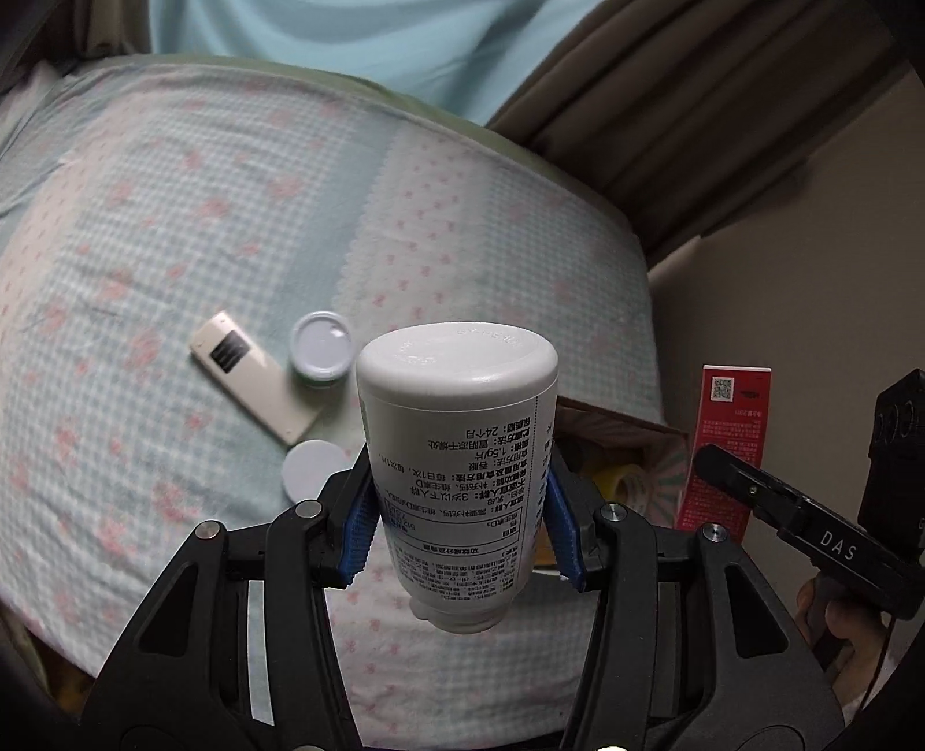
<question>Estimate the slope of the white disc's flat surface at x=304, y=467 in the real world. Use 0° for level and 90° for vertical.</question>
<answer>5 degrees.</answer>
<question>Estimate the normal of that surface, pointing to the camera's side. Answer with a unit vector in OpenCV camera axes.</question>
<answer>[0.47, -0.17, -0.87]</answer>
